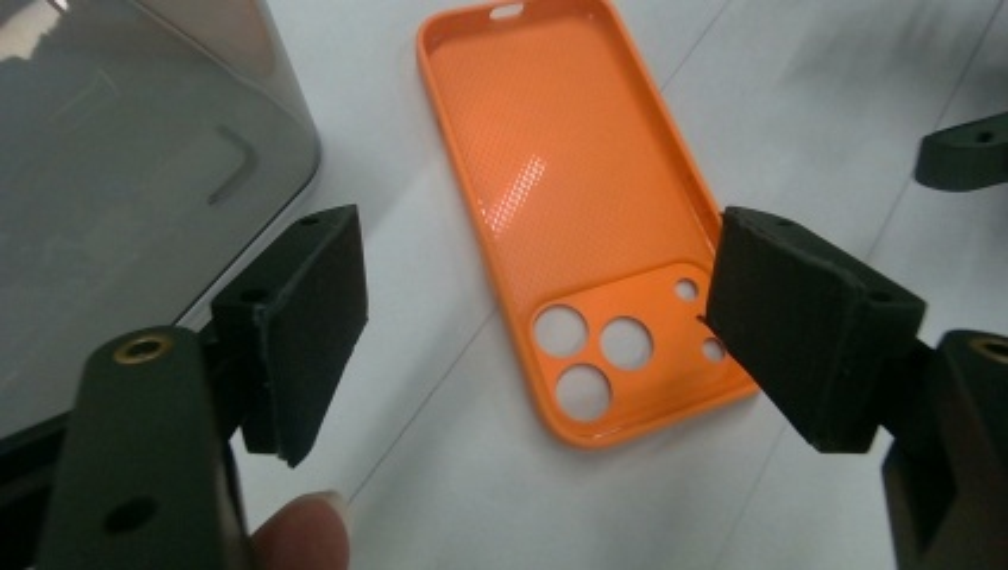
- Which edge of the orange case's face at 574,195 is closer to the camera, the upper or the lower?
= The lower edge.
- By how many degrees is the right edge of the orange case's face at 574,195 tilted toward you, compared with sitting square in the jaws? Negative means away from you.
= -5
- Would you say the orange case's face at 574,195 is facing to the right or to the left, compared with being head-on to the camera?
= To the right.
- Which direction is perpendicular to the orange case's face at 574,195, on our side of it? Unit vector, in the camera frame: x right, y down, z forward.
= x=0.09, y=-0.31, z=-0.95
